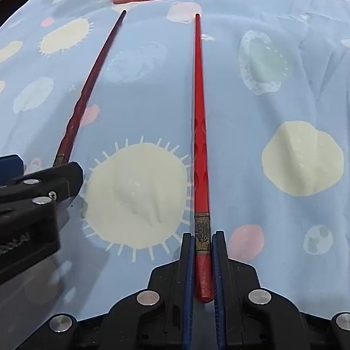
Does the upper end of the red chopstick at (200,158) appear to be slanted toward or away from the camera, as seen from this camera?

away

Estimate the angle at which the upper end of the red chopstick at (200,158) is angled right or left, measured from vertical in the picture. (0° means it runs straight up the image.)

left by 1°

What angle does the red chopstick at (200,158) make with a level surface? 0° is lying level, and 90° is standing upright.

2°

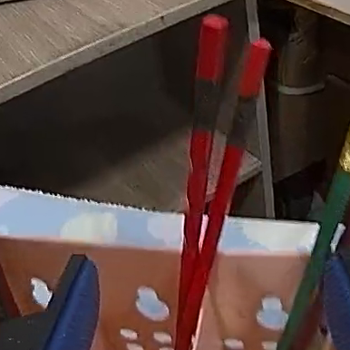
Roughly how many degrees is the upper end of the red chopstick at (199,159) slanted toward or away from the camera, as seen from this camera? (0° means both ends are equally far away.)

toward by 36°

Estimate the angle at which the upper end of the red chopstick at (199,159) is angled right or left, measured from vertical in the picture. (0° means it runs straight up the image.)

right by 6°

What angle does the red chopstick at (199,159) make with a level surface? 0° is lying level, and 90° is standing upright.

71°

